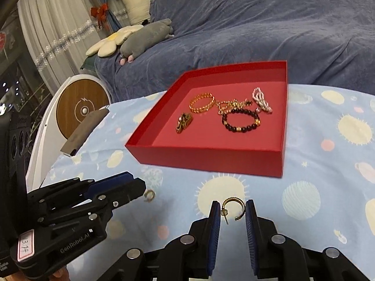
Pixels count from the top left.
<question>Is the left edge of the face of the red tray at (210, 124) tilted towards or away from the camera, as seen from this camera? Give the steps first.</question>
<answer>Normal (right, down, forward): [-0.41, -0.67, -0.62]
Result: away</answer>
